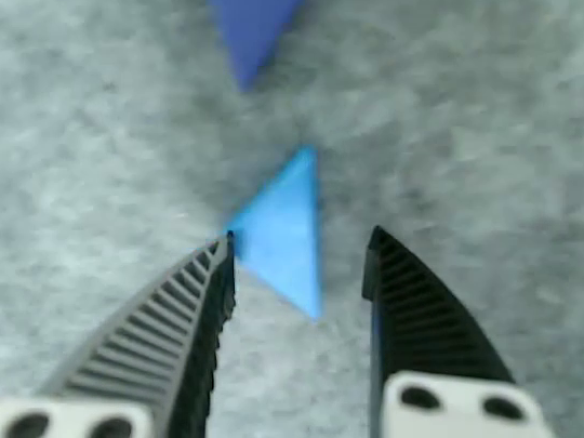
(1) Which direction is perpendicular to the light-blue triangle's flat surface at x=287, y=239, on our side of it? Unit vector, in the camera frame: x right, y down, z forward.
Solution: [-0.03, 0.47, -0.88]
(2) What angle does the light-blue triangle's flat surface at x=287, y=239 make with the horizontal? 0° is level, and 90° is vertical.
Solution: 3 deg
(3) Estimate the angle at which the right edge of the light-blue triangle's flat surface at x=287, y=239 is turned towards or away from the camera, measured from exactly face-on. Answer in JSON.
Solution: {"direction": "towards", "degrees": 2}
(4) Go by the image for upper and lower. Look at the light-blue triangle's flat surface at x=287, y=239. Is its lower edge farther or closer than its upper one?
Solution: farther
